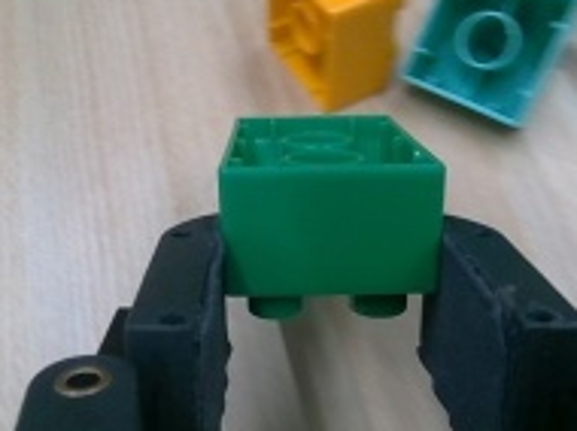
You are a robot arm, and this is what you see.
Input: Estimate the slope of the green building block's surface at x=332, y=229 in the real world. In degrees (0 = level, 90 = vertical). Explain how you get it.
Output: Normal (right, down, forward): [0.02, 0.29, -0.96]
Up: [-0.01, -0.56, -0.83]
Result: 51 deg
